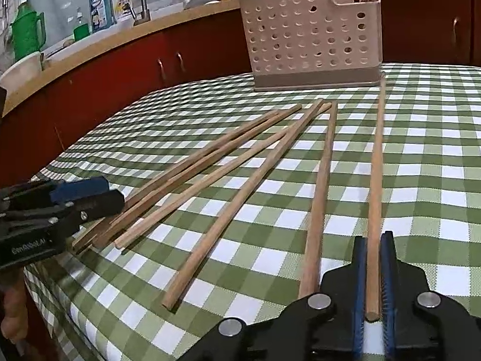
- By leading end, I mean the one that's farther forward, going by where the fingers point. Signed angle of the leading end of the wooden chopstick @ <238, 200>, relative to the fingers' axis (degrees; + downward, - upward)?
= -19
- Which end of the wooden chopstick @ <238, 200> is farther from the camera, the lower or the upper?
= the upper end
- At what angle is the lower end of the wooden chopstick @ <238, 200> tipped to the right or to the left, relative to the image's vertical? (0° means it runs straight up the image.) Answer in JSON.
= {"direction": "left", "degrees": 38}
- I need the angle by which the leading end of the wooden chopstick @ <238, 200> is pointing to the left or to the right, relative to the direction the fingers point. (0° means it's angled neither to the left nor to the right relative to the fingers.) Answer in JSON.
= {"direction": "right", "degrees": 10}
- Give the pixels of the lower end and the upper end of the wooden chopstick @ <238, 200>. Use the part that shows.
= <164, 307> and <325, 99>
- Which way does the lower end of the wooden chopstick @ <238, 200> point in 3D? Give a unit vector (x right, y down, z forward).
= [-0.51, 0.57, -0.65]
